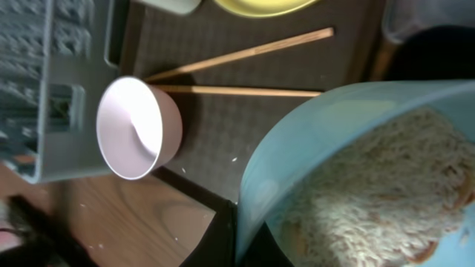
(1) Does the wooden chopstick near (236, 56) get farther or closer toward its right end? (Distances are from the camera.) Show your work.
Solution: Ends: right (333, 31); left (145, 80)
Axis, left to right (right, down, forward): (0.87, -0.07, -0.49)
Result: Closer.
